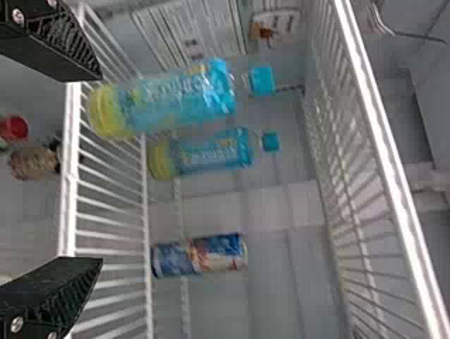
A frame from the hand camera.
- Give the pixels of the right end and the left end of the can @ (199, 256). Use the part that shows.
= (246, 249) and (151, 264)
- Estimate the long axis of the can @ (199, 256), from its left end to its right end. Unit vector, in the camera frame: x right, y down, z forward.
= x=0.97, y=-0.20, z=-0.15
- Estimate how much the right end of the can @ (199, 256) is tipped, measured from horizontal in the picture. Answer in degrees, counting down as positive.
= -9
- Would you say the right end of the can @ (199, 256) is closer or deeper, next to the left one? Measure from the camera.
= Closer.
